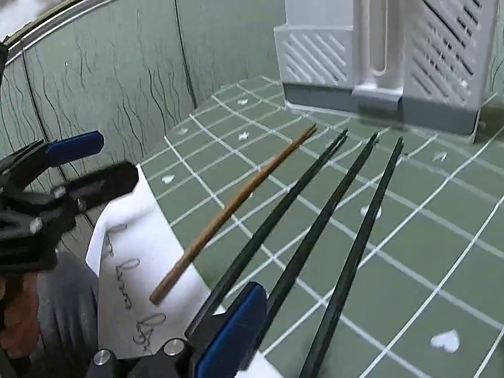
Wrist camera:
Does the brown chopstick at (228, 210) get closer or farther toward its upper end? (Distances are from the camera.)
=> Farther.
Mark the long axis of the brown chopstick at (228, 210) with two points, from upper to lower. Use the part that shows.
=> (315, 125) and (152, 303)
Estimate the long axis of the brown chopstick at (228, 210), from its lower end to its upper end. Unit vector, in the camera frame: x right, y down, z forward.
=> (0.61, -0.61, 0.50)
